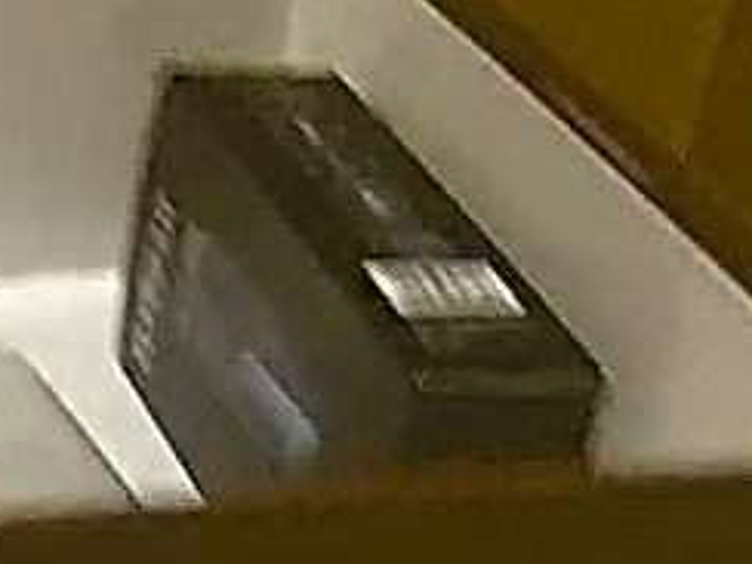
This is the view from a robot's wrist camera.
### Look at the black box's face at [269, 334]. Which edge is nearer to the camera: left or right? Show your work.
Normal (right, down, forward): x=-0.87, y=0.00, z=-0.49
Result: the right edge

